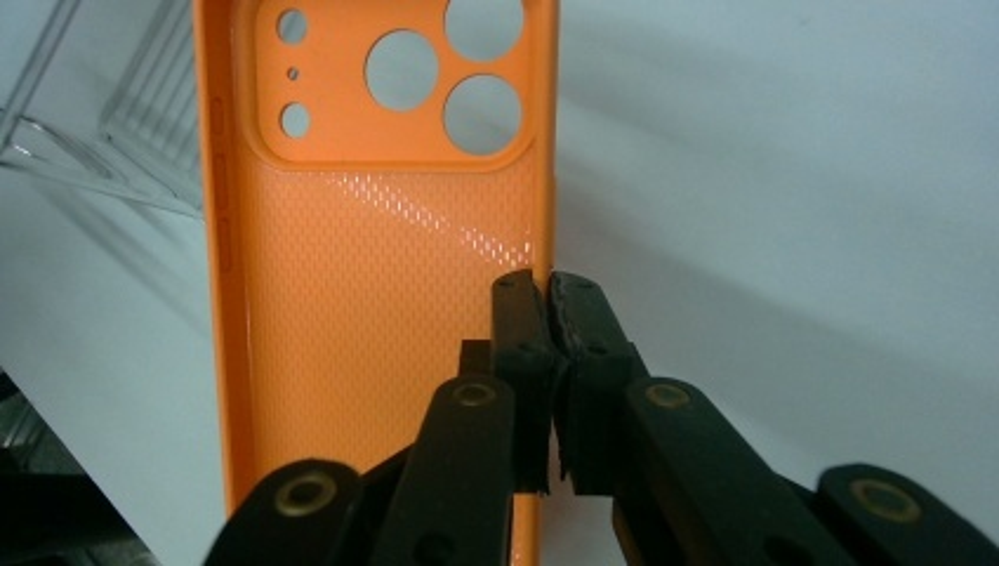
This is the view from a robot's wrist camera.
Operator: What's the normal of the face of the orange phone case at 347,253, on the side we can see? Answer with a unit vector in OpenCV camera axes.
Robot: (-0.17, 0.15, -0.97)
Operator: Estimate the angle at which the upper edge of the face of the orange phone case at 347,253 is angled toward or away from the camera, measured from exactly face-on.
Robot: 7 degrees toward
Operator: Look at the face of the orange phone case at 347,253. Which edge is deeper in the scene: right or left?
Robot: Left
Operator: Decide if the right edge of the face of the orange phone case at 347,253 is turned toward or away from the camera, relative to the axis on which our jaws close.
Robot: Toward
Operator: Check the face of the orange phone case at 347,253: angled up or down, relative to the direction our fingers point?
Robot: Up
